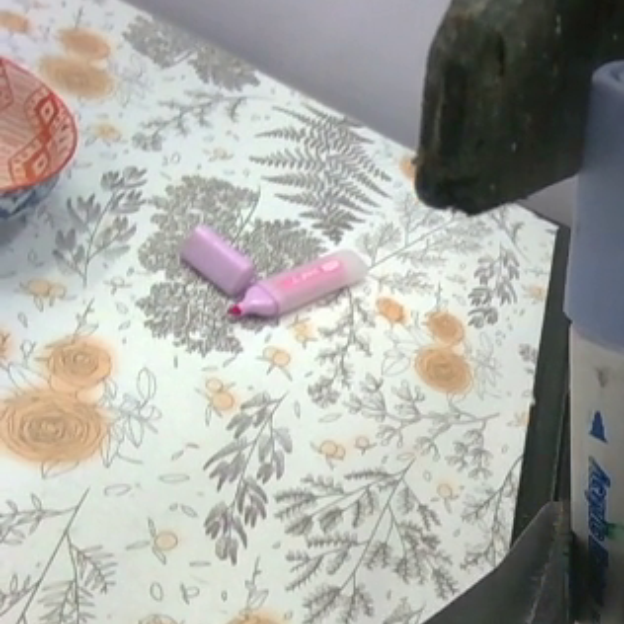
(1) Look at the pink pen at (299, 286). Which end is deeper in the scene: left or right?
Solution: right
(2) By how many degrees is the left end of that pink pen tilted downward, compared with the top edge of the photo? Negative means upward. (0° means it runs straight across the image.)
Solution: 22
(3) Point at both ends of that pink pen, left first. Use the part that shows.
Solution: (230, 314) and (364, 259)
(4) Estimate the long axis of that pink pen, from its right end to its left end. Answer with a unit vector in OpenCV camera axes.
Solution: x=-0.72, y=0.35, z=-0.59
